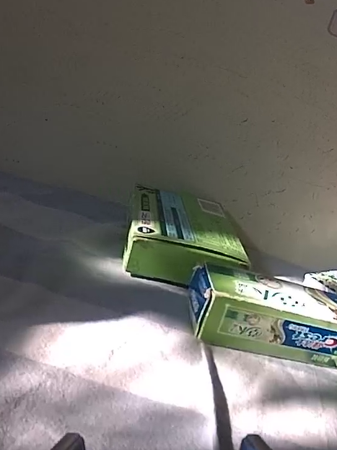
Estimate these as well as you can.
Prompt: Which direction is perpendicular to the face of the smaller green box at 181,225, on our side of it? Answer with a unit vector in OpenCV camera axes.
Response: x=0.25, y=-0.91, z=-0.32

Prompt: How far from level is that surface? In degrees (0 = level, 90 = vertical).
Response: 2°.

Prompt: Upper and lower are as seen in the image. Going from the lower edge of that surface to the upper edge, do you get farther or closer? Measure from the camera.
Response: Farther.

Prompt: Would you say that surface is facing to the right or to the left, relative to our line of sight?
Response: Right.

